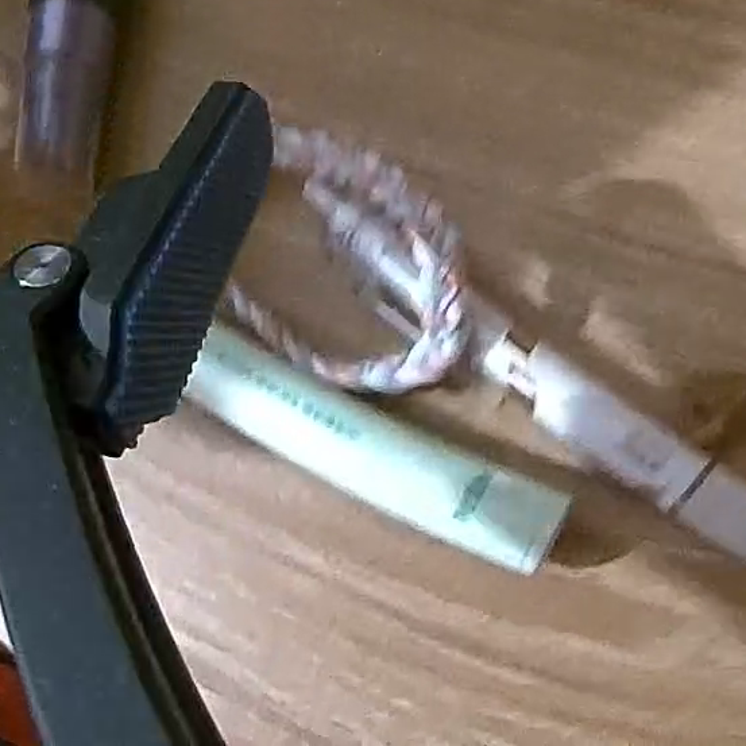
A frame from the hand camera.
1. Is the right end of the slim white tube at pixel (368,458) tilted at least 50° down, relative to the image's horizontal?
nope
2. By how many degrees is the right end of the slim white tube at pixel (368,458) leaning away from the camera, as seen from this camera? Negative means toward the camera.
-18
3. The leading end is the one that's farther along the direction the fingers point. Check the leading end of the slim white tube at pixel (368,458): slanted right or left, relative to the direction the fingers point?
left
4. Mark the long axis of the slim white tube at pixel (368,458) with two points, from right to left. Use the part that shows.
(552,543) and (194,353)
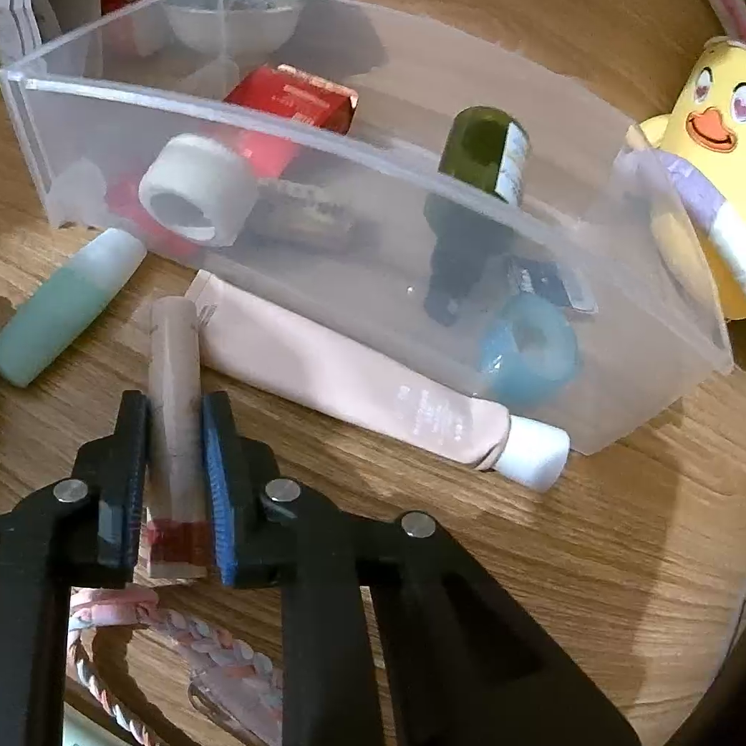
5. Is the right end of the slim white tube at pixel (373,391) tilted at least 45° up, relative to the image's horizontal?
nope
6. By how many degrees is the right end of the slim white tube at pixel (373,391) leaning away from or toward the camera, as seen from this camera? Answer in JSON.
{"direction": "none", "degrees": 0}
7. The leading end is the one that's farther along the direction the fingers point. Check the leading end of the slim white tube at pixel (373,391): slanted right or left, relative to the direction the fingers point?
left
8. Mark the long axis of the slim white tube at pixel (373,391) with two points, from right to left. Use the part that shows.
(561,472) and (179,307)
